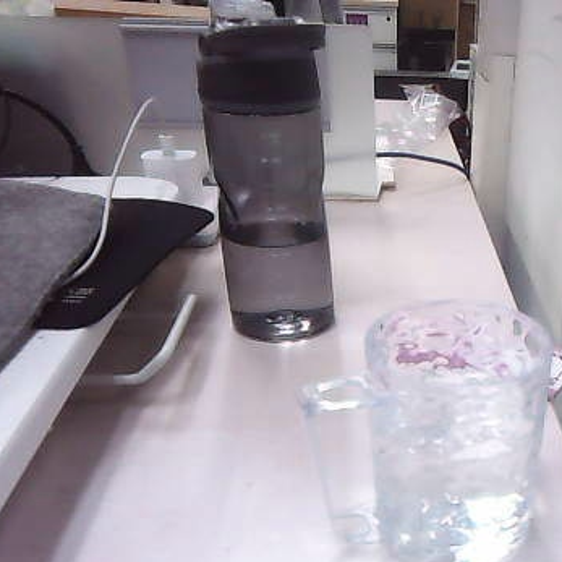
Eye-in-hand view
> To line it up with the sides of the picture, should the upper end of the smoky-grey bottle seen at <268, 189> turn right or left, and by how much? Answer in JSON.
{"turn": "right", "degrees": 7}
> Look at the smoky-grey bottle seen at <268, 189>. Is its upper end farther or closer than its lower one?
Closer.
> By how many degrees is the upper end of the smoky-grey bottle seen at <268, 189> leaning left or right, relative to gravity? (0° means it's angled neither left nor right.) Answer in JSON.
{"direction": "left", "degrees": 1}
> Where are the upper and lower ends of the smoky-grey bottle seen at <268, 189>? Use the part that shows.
<247, 18> and <286, 339>
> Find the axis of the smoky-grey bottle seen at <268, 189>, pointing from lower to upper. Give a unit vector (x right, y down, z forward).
(-0.09, -0.91, -0.41)
